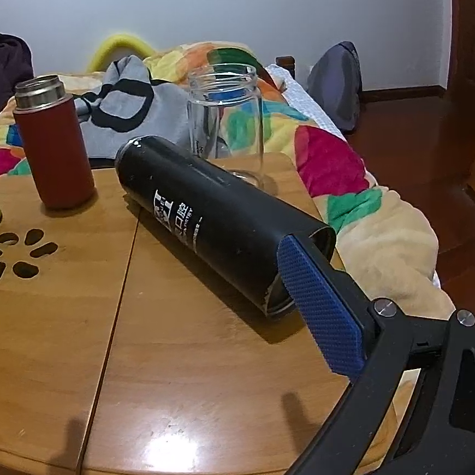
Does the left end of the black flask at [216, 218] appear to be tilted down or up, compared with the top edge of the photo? up
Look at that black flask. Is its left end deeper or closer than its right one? deeper
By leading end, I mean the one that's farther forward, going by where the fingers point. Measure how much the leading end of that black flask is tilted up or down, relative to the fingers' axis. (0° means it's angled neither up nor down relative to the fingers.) 7° up
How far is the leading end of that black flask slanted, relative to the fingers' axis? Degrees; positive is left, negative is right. 25
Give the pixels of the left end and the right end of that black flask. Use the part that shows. [125, 141] and [306, 293]
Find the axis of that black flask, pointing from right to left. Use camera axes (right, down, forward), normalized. [-0.64, -0.54, 0.55]
